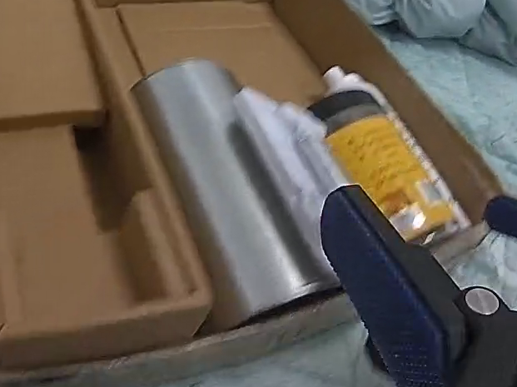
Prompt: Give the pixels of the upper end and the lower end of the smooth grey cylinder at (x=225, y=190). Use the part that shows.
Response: (x=171, y=64) and (x=276, y=315)

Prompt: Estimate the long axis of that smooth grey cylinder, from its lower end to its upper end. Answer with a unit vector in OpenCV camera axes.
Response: [-0.38, -0.80, 0.47]

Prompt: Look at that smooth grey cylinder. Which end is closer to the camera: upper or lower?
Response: the lower end

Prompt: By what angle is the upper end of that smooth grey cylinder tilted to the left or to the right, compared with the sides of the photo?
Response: to the left by 23°

